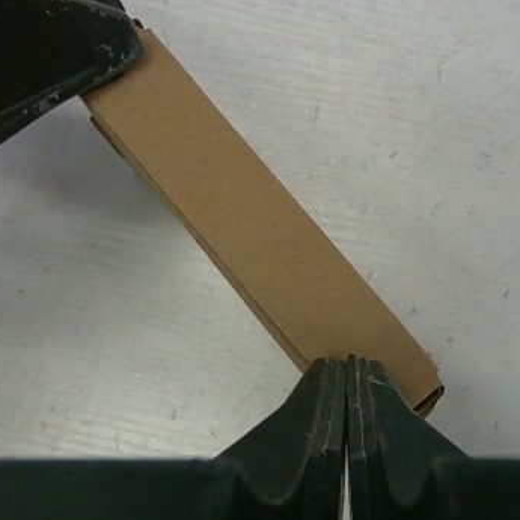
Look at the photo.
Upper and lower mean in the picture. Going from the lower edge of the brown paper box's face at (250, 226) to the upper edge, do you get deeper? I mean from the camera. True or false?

true

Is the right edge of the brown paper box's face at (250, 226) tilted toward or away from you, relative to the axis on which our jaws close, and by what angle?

7° away

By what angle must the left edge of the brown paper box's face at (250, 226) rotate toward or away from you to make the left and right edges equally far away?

turn it 2° toward me

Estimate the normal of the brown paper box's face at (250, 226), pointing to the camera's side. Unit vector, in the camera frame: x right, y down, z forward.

[-0.02, -0.19, -0.98]

